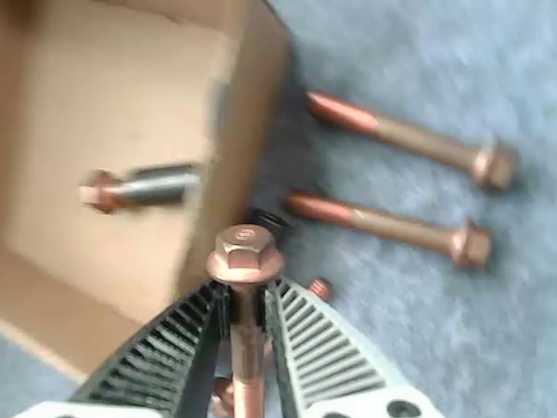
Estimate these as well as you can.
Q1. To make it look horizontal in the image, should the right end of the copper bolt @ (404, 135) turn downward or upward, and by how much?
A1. Turn it up by 20°

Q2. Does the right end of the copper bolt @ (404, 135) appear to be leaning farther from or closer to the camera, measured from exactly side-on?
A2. Closer

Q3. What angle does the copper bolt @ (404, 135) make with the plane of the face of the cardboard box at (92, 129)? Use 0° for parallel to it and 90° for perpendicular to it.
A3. 4°

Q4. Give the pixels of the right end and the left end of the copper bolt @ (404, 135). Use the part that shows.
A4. (514, 174) and (306, 99)

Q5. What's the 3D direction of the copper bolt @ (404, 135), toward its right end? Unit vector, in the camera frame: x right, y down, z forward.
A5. (0.84, 0.41, -0.35)

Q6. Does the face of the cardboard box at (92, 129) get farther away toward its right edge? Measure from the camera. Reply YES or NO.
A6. NO

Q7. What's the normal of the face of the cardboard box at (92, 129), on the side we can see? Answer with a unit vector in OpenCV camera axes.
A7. (-0.32, 0.04, -0.95)

